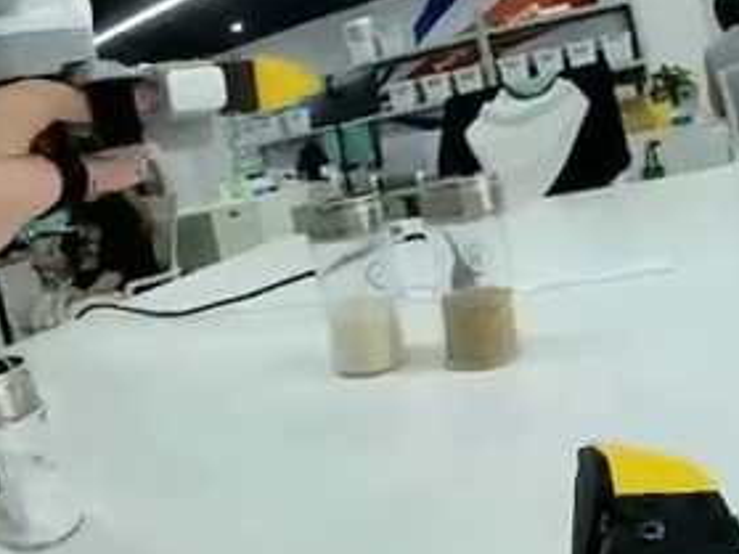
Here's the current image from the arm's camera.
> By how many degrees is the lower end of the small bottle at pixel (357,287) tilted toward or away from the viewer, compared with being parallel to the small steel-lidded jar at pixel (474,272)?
0 deg
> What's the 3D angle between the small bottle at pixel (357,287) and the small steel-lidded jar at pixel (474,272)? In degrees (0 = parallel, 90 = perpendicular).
0 deg
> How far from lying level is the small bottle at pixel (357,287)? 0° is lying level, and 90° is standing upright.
89 deg
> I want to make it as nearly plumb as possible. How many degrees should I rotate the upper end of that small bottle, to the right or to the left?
turn it left by 1 deg
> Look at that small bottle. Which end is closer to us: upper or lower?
upper
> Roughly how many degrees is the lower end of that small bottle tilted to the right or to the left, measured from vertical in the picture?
right by 10 deg
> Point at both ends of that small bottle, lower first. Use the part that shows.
(372,375) and (342,199)
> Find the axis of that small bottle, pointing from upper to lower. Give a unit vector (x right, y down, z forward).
x=0.17, y=0.96, z=0.21
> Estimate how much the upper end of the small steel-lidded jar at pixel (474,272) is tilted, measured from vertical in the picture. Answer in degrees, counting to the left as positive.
7
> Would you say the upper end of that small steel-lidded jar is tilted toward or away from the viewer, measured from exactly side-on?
toward
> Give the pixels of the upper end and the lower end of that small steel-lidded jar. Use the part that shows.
(460,177) and (484,369)
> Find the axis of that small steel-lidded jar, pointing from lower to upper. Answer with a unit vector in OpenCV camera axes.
x=-0.16, y=-0.96, z=-0.21
